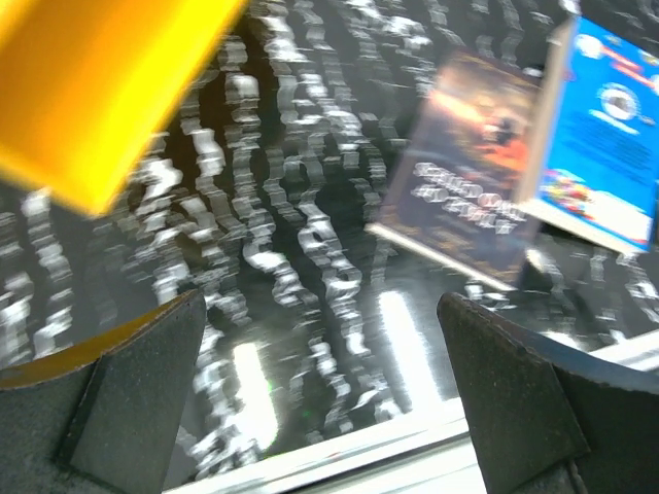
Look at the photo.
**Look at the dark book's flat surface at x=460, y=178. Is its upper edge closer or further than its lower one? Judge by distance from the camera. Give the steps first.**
Normal (right, down, forward): x=0.03, y=-0.17, z=-0.99
Result: Further

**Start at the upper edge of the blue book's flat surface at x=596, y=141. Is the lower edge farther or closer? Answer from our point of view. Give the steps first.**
Normal (right, down, forward): x=0.21, y=-0.11, z=-0.97
Result: Closer

